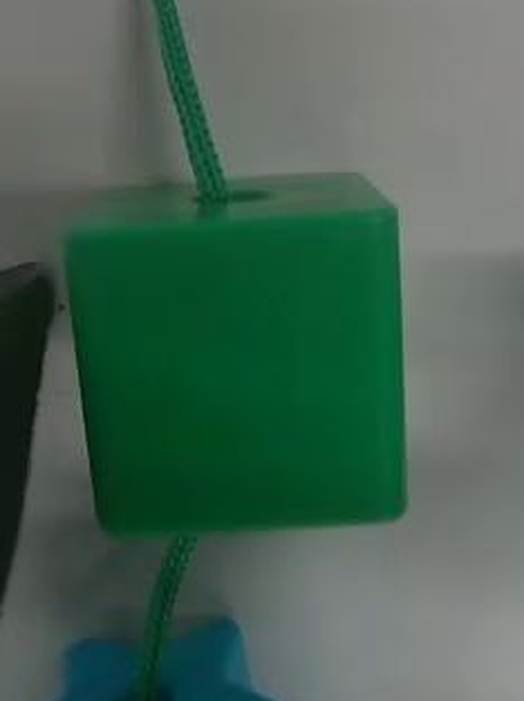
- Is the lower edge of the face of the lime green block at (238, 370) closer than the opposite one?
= Nope.
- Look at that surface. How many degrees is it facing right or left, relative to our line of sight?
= 0 deg.
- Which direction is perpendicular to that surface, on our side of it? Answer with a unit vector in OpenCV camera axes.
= x=0.03, y=0.34, z=-0.94
